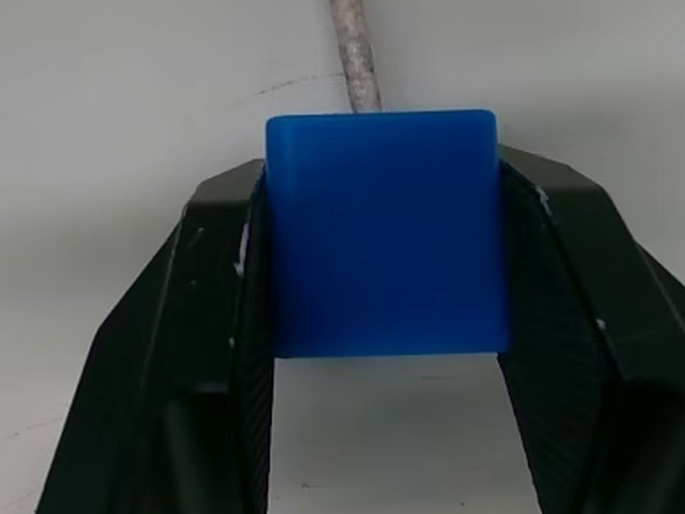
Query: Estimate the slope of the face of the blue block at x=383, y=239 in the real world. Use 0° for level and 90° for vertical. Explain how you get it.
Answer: Normal (right, down, forward): (0.05, 0.05, -1.00)
Up: (0.08, 0.05, -1.00)
Result: 2 deg.
